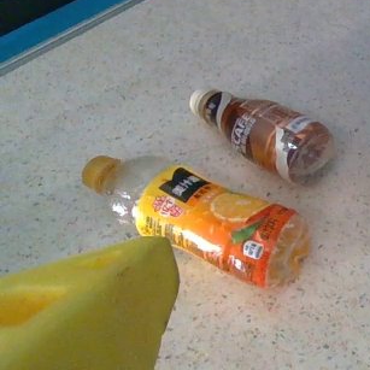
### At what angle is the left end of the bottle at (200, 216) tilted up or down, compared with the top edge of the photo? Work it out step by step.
Ends: left (87, 162); right (302, 265)
Result: Up by 26 degrees

